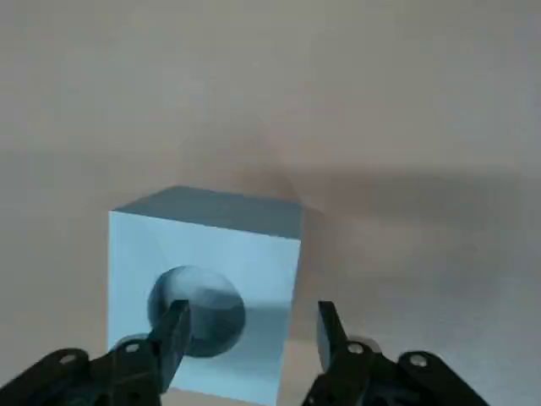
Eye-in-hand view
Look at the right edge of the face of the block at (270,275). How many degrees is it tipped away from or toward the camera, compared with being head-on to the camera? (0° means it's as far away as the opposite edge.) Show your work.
Normal (right, down, forward): (-0.12, 0.17, -0.98)
Result: 7 degrees toward the camera
